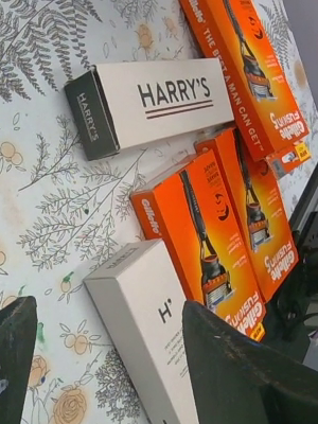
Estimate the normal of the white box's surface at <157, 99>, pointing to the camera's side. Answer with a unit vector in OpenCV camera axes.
x=0.77, y=-0.15, z=-0.63
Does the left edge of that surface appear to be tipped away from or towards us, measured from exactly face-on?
Towards us.
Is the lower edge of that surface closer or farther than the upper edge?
Closer.
